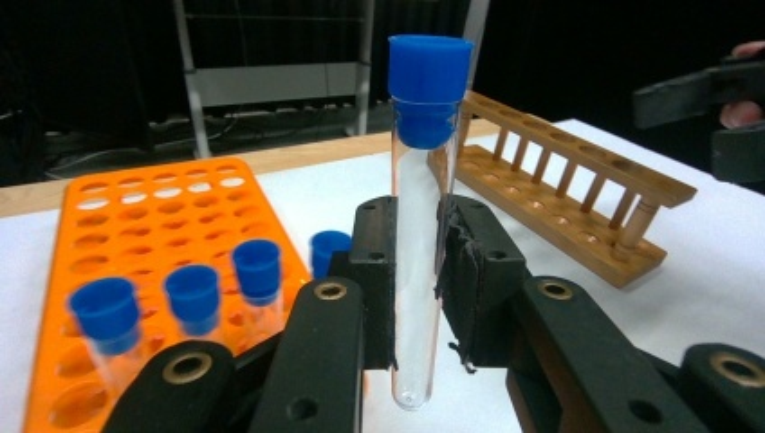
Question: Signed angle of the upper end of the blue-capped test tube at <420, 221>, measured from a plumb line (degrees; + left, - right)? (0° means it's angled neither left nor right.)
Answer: 7

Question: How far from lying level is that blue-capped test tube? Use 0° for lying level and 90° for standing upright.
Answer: 82°

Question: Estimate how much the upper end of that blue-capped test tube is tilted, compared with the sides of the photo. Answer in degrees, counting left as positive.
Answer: -2

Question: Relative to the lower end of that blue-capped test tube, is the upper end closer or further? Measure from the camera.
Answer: Closer

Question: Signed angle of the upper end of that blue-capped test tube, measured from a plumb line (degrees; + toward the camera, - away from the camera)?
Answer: -5

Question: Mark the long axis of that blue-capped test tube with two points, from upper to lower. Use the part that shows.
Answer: <427, 35> and <412, 408>

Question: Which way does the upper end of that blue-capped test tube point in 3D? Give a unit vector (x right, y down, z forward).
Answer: [-0.01, -0.88, -0.47]

